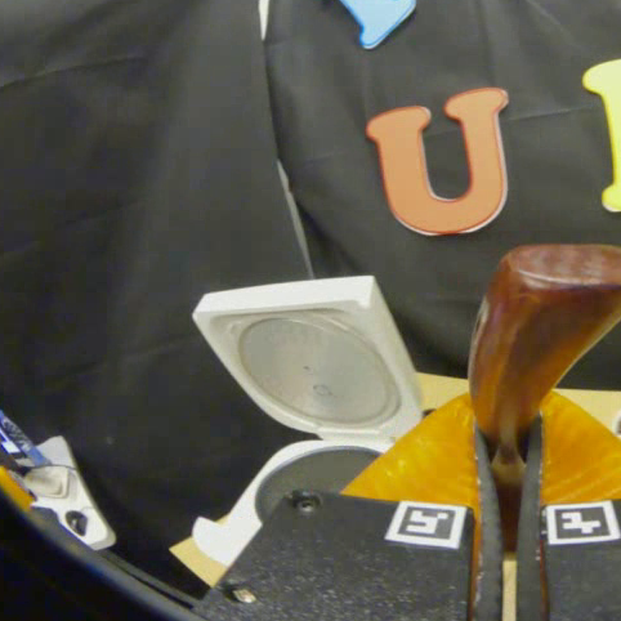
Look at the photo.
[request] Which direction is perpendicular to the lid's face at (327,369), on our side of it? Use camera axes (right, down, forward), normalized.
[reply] x=-0.38, y=0.63, z=-0.68
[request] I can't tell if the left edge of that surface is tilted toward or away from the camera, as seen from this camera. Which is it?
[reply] away
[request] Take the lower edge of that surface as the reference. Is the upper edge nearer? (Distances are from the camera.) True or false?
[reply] true
